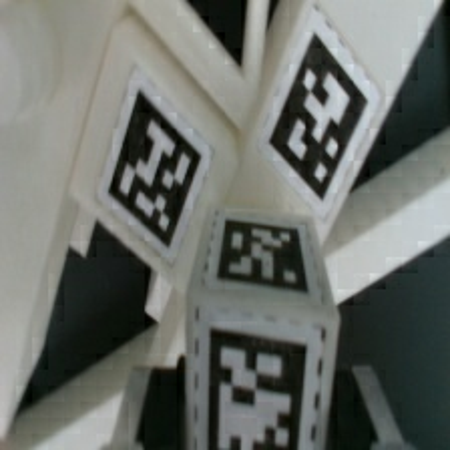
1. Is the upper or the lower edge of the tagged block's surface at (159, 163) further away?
lower
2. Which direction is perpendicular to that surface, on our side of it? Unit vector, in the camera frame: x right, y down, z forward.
x=0.05, y=0.44, z=-0.90
